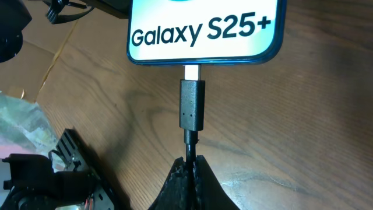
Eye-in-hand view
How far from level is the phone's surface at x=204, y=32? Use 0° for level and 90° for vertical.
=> 15 deg
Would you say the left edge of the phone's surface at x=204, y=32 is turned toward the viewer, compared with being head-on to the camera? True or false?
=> false
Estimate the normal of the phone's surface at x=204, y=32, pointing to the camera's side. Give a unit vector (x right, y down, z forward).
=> [-0.48, -0.02, -0.88]
